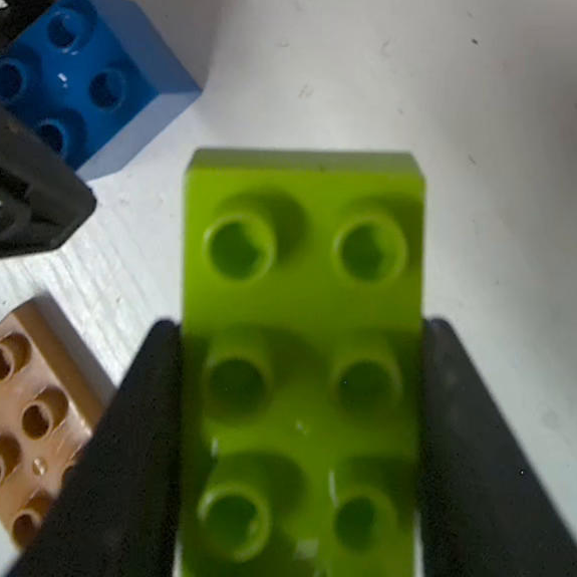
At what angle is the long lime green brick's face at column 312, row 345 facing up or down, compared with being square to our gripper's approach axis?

28° up

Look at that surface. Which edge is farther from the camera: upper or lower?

The lower edge

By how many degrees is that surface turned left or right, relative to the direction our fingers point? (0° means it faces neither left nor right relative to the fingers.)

1° right

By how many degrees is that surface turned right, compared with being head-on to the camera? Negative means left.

3

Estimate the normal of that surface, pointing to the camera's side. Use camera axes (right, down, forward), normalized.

[0.01, 0.38, -0.92]

